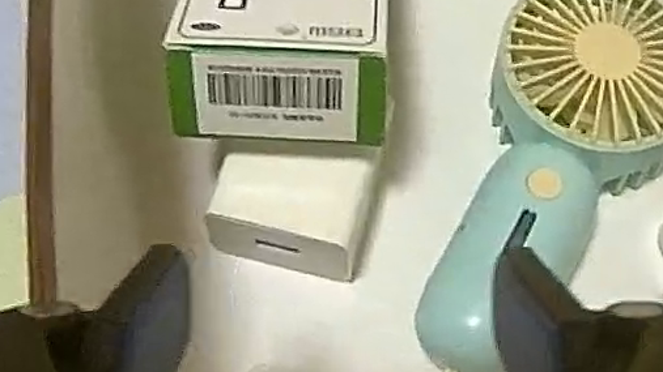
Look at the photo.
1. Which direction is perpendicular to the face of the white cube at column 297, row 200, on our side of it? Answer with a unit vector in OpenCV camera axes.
[0.01, -0.38, -0.92]
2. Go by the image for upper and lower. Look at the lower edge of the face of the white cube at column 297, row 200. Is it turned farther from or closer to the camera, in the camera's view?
Closer to the camera.
